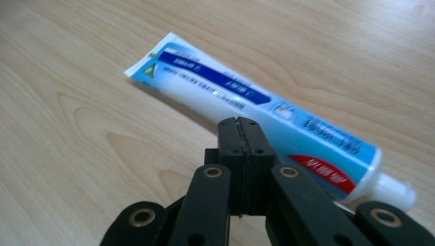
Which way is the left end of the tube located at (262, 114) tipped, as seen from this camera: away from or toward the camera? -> away
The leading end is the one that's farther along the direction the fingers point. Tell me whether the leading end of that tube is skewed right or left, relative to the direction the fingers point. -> left
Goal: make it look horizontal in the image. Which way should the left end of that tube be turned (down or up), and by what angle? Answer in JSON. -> {"turn": "down", "degrees": 30}
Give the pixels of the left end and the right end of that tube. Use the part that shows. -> (139, 43) and (415, 202)
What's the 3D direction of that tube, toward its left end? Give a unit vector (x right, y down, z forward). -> [-0.75, -0.50, 0.43]
